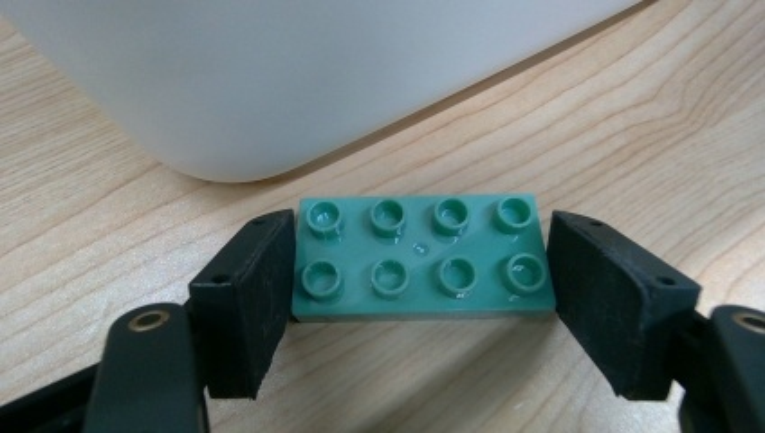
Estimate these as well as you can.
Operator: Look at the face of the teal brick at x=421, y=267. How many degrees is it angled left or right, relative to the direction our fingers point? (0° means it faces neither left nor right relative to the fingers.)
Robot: 1° left
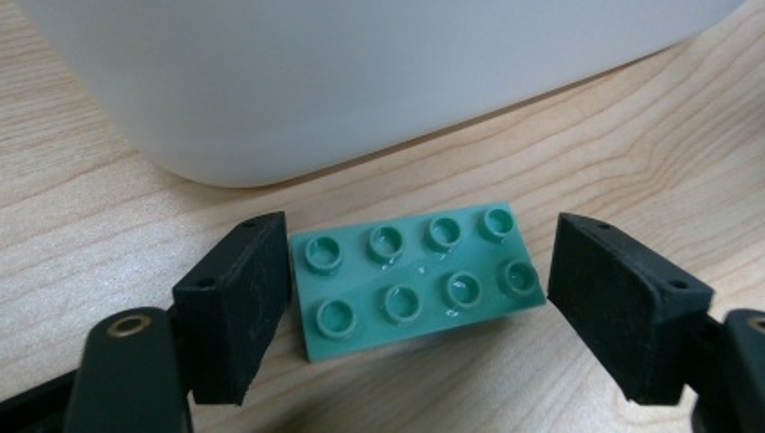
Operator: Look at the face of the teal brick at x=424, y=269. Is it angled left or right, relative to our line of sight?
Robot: right
